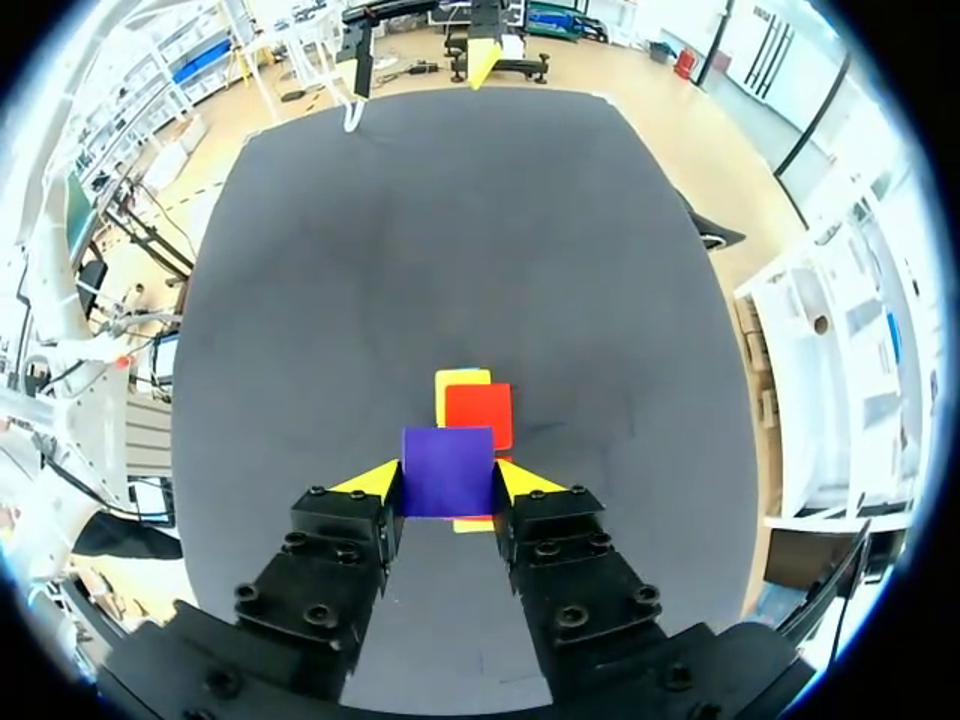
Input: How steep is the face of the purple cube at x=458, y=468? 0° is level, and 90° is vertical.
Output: 12 deg
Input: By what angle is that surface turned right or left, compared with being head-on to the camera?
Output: 7 deg right
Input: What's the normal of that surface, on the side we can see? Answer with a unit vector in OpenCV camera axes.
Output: [0.18, -0.40, -0.90]
